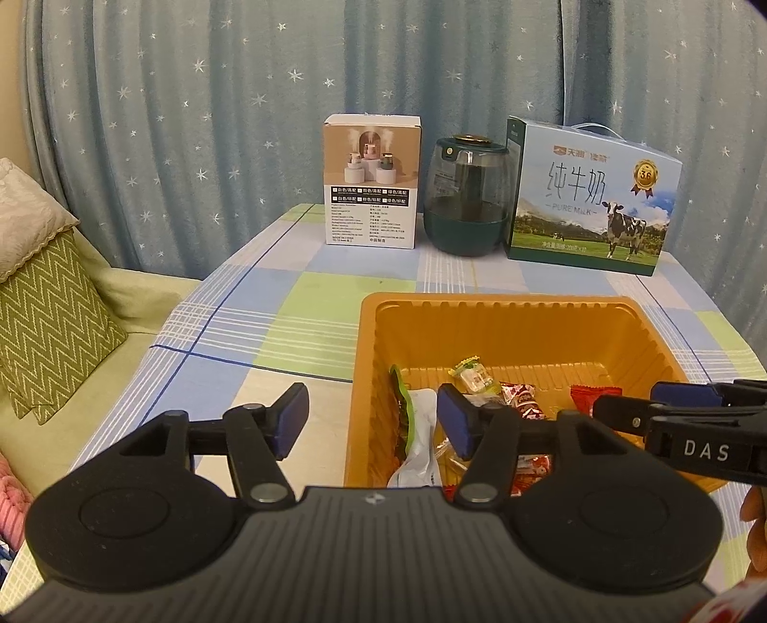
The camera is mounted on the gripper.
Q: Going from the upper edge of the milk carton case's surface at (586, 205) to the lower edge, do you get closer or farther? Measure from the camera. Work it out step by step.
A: Normal (right, down, forward): [-0.14, 0.55, -0.82]
Result: farther
